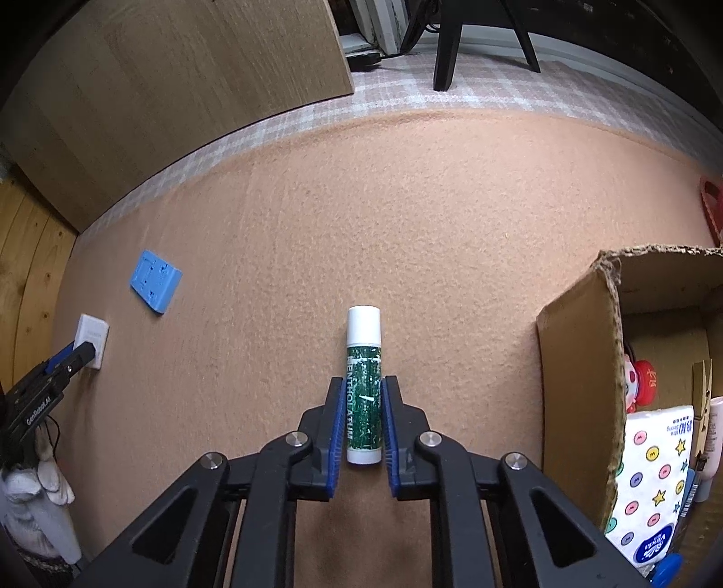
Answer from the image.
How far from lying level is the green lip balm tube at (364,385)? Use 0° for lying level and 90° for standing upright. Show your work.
Ends: upper (365,306); lower (363,464)
Axis, lower to upper (right, down, forward): x=0.02, y=-0.94, z=0.33
Up: x=-0.22, y=-0.32, z=-0.92
Result: 0°
